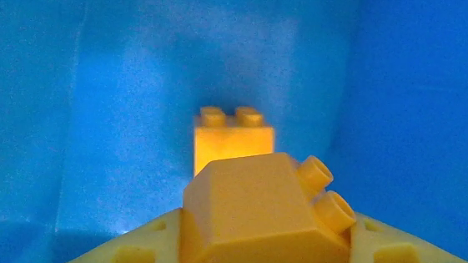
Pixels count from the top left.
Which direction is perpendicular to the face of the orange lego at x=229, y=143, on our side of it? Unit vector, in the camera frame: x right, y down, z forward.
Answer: (0.08, 0.15, -0.99)
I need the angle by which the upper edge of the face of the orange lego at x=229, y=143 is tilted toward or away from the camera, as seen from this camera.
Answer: Toward the camera by 10°
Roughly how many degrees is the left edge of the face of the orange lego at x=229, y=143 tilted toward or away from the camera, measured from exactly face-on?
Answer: Toward the camera by 4°
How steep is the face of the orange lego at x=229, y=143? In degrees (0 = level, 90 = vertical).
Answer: 4°
